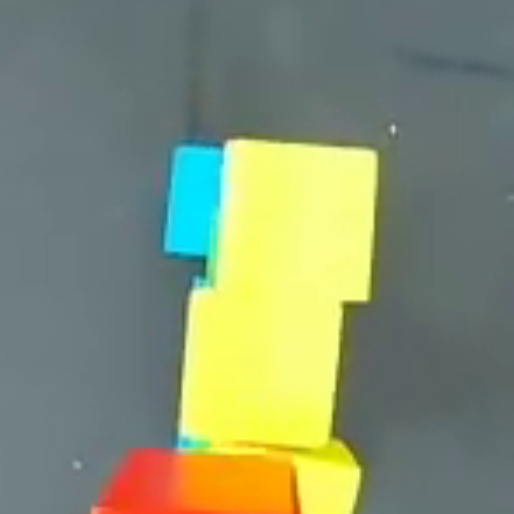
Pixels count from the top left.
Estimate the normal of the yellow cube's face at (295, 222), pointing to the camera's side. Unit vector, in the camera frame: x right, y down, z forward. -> (0.00, -0.01, -1.00)
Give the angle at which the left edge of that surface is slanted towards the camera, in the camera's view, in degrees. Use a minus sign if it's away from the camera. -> 3
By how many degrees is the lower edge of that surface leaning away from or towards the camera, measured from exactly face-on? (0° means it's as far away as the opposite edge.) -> 3 degrees towards
